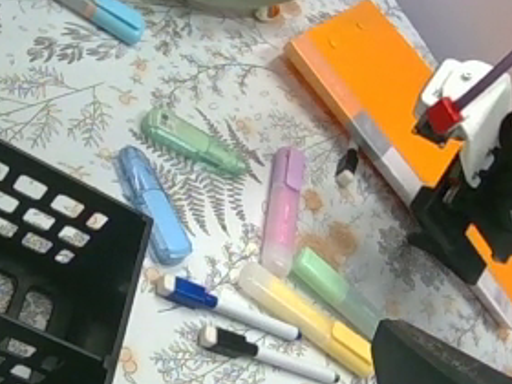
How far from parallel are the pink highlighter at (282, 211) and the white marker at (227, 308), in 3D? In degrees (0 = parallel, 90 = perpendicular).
83 deg
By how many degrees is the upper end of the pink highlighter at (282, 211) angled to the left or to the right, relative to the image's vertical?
to the right by 8 deg
